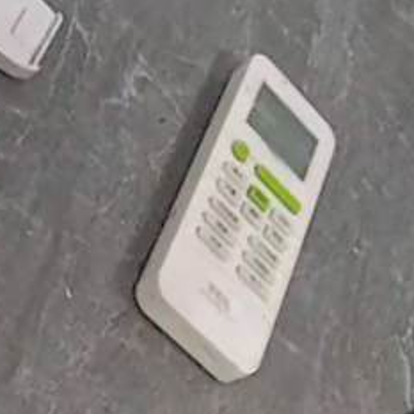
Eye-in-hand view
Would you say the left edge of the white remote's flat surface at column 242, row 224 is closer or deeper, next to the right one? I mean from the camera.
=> closer
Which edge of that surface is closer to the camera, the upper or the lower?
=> lower
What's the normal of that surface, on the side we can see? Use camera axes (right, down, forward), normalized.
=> (0.65, -0.37, -0.67)
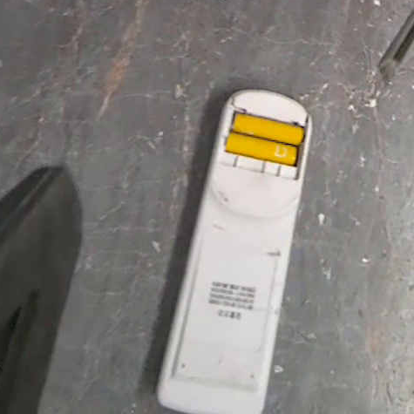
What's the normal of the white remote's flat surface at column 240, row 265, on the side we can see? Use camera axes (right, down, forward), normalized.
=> (0.08, 0.04, -1.00)
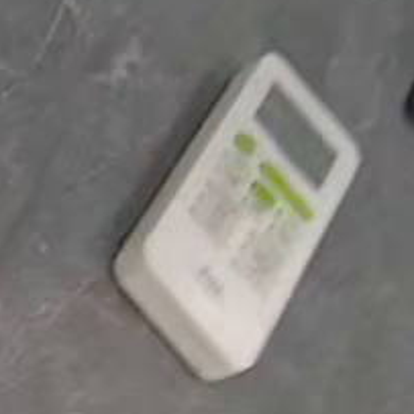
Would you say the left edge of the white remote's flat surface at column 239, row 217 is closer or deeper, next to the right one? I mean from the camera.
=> closer
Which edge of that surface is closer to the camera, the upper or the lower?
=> lower
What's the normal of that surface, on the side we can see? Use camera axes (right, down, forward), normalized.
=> (0.72, -0.42, -0.55)
